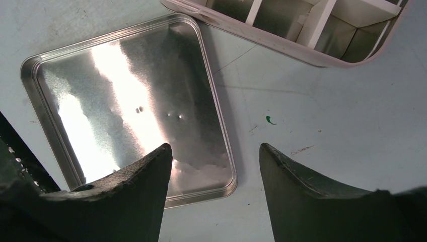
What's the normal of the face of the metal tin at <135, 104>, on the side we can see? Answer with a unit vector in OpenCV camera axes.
(-0.08, 0.24, -0.97)
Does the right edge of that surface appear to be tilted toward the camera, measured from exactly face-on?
yes
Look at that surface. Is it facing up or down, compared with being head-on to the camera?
down
